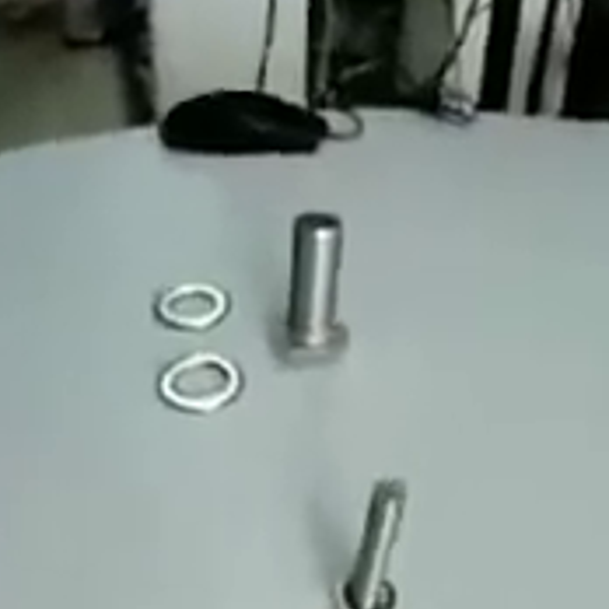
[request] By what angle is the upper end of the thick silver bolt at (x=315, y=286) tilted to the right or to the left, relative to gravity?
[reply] 1 degree to the left
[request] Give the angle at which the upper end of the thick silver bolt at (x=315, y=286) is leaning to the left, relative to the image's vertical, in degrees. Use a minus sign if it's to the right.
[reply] -2
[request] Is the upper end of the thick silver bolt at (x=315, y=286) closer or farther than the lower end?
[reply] Closer
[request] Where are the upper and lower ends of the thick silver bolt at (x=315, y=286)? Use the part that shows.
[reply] (x=318, y=214) and (x=312, y=359)
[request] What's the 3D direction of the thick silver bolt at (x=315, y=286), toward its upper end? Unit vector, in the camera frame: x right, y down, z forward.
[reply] (0.03, -0.83, -0.56)
